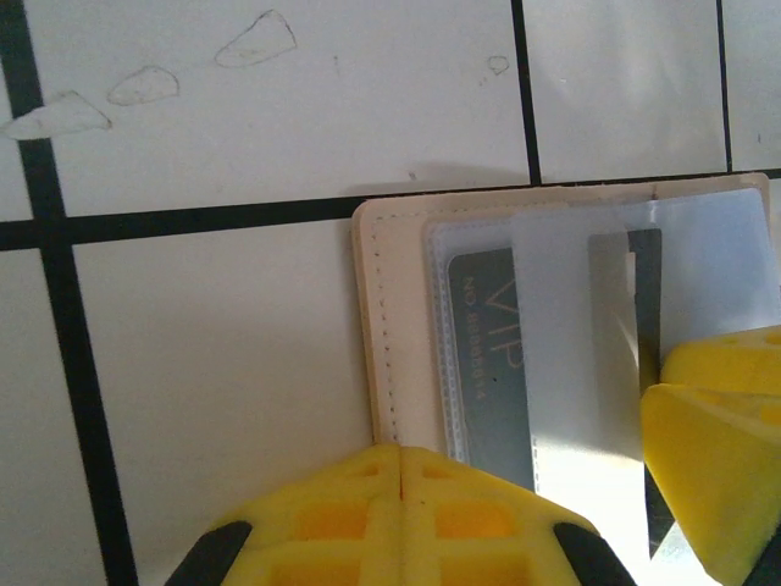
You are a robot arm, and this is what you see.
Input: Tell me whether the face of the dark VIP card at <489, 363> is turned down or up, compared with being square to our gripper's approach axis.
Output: Up.
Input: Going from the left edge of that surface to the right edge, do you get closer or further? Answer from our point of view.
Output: Further.
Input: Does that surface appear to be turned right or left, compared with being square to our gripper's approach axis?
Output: Right.
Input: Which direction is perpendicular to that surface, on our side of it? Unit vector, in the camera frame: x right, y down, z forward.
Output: (0.47, 0.02, -0.88)
